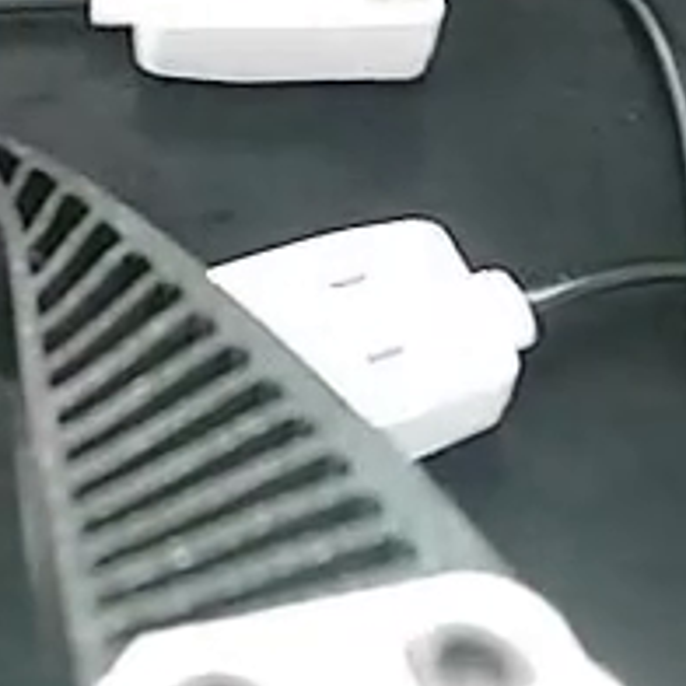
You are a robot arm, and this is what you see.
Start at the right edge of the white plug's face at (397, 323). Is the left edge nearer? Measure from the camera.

yes

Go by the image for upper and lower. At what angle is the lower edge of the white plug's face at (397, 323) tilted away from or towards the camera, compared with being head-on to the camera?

towards by 29 degrees

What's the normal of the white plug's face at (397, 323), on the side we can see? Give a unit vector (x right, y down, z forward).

[0.18, -0.46, -0.87]

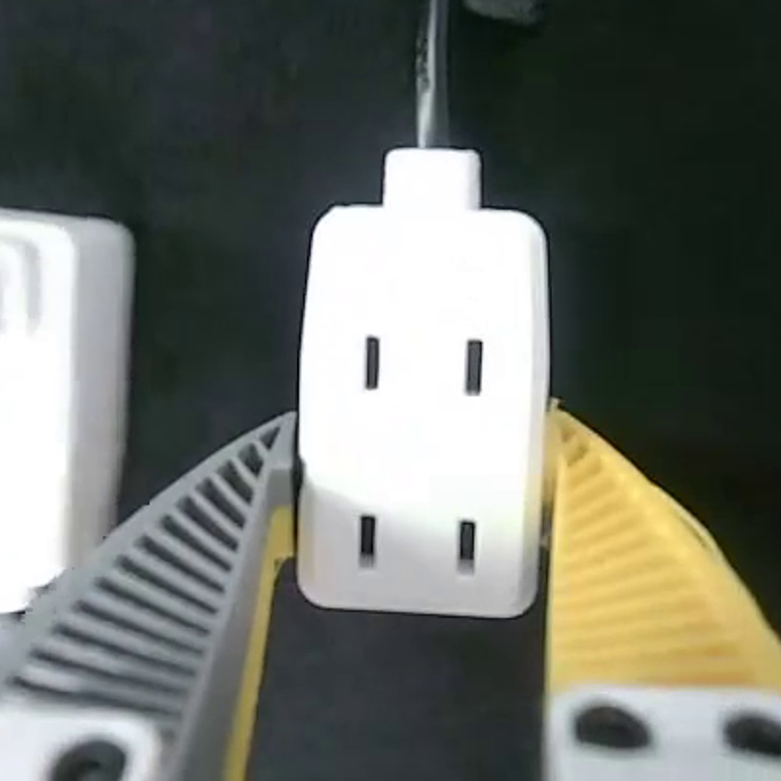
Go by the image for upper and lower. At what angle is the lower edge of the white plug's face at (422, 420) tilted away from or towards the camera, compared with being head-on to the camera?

away by 9 degrees

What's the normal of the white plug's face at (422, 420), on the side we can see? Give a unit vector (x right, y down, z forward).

[-0.06, 0.12, -0.99]

